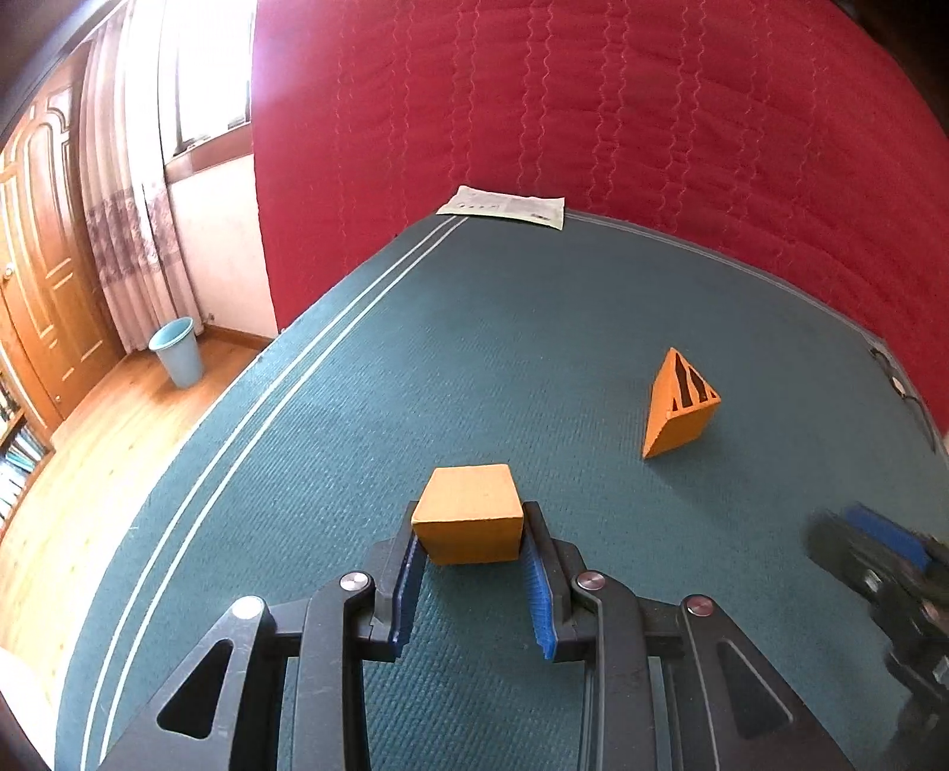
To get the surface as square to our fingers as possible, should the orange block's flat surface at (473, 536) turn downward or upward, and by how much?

Turn it 24 degrees upward.

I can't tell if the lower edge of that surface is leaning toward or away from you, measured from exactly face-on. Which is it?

Away from me.

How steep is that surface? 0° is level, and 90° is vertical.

81 degrees.

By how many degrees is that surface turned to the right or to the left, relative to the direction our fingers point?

2 degrees to the right.

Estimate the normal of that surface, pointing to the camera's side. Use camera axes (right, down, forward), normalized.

x=0.04, y=0.56, z=-0.83

